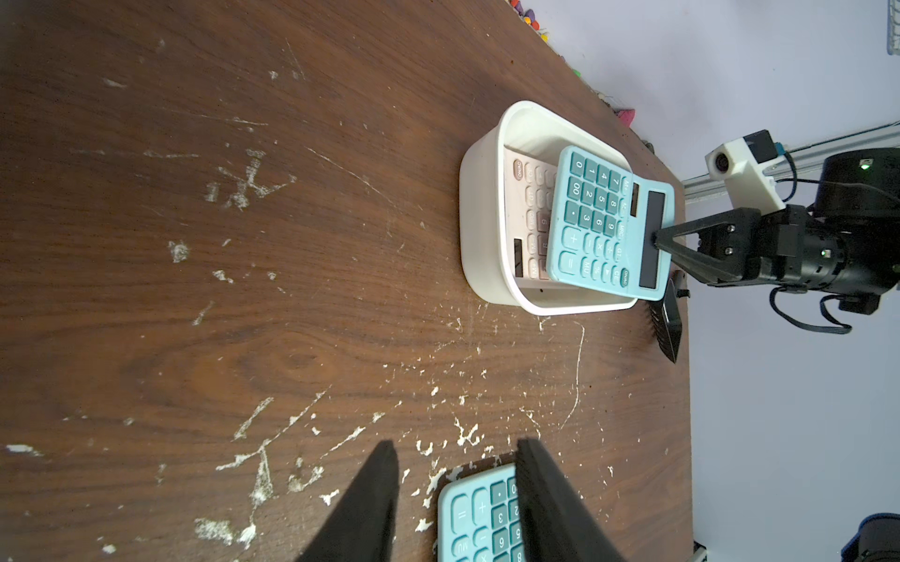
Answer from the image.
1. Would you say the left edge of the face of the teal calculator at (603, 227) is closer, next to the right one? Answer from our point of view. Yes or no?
yes
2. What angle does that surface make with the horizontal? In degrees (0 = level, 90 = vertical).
16 degrees
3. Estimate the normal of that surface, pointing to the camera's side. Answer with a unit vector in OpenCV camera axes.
x=0.39, y=0.03, z=-0.92
